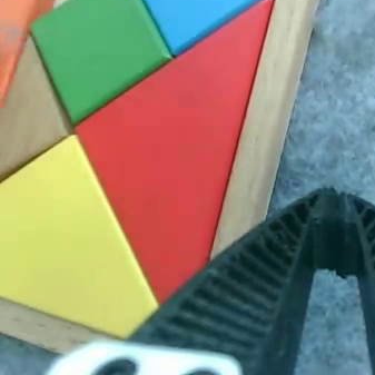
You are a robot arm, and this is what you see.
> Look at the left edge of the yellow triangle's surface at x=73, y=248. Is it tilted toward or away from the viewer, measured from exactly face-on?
away
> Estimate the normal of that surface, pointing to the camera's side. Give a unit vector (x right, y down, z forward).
(-0.49, 0.01, -0.87)
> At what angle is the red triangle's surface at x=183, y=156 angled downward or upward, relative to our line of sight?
4 deg up
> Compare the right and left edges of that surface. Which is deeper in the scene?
left
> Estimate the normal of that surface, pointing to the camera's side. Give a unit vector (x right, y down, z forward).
(-0.45, 0.00, -0.89)
